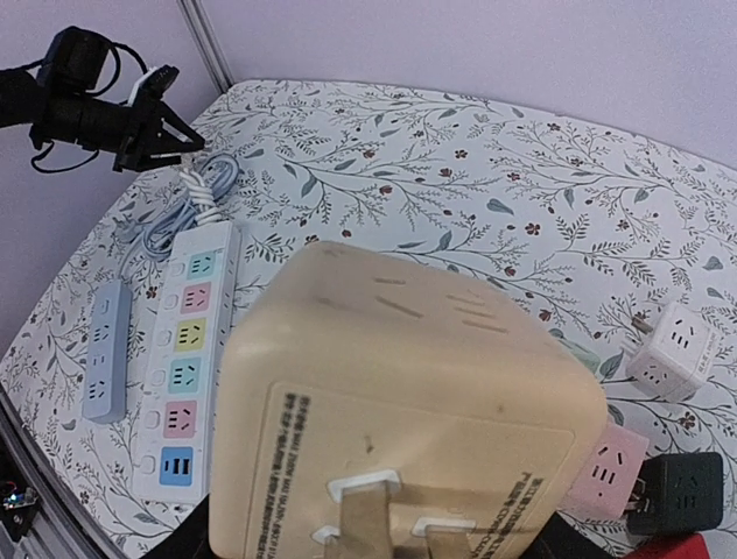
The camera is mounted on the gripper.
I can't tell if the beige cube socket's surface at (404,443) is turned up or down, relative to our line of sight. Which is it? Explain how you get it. Normal (right, down, forward): (0.05, 0.25, -0.97)
Result: down
